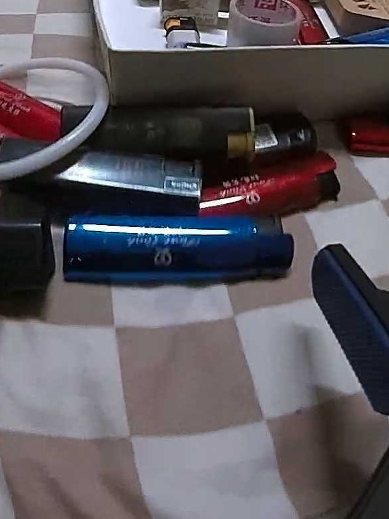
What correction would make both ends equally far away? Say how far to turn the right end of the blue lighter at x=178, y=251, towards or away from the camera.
turn it 8° towards the camera
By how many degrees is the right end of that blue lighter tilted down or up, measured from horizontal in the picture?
1° up
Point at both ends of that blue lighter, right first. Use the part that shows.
x=293, y=245 and x=63, y=250
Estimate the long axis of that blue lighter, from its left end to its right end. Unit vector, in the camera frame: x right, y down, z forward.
x=0.99, y=-0.02, z=0.16
